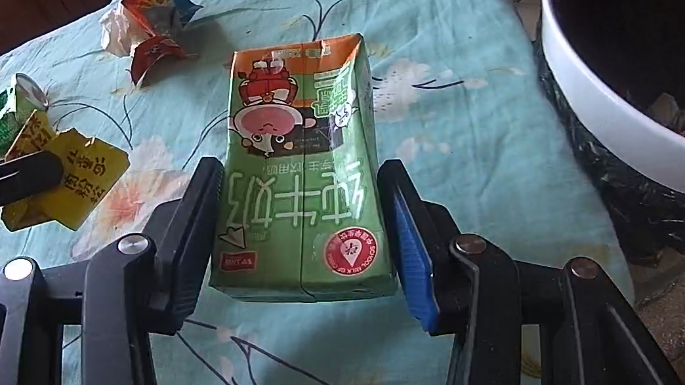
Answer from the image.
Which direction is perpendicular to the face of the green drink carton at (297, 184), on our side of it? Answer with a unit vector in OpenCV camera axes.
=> (-0.14, -0.38, -0.91)
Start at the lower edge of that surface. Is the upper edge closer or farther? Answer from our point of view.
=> farther
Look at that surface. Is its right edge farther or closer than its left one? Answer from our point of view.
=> closer
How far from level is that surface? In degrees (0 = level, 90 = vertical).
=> 10 deg
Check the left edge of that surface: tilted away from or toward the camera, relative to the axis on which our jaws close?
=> away from the camera
